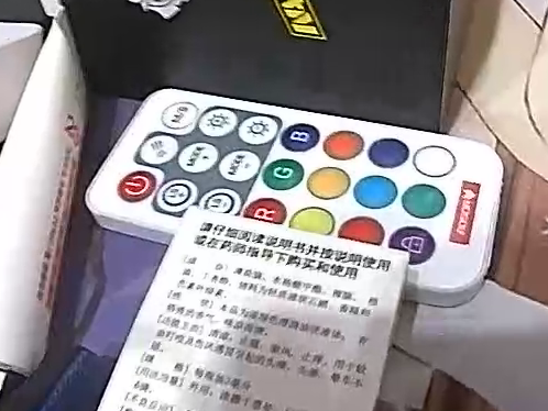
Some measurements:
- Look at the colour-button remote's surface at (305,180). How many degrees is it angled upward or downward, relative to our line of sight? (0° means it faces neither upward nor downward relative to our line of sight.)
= upward by 39°
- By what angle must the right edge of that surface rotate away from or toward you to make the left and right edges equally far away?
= turn it away from me by 7°
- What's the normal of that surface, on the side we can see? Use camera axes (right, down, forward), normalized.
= (-0.13, -0.60, -0.79)
